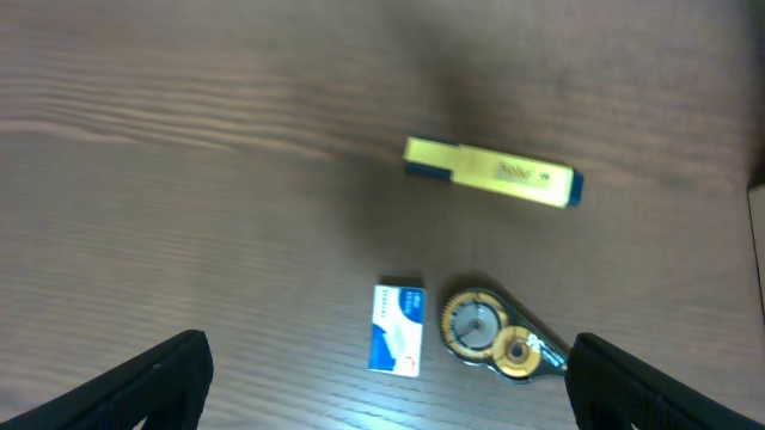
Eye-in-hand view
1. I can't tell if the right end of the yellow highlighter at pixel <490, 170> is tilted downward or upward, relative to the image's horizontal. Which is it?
down
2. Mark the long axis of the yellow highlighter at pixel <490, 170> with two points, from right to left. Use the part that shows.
<582, 191> and <405, 152>
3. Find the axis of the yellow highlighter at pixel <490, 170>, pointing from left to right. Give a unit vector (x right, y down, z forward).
[0.97, 0.22, -0.10]
